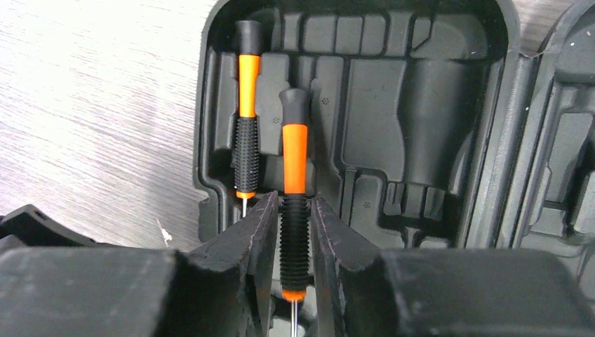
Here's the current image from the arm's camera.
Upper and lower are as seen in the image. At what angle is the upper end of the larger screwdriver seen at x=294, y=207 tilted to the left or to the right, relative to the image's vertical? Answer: 0°
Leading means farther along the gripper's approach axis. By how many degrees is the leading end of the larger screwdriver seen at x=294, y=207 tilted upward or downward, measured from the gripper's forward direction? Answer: 35° upward
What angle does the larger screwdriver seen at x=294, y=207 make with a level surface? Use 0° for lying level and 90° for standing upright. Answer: 16°
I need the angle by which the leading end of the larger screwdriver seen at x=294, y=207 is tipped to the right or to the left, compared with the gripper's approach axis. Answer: 0°
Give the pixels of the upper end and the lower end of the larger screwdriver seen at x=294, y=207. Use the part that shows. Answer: x=294, y=88 and x=294, y=336
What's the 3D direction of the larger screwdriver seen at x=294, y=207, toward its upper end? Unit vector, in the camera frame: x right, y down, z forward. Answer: (0.00, -1.00, 0.09)
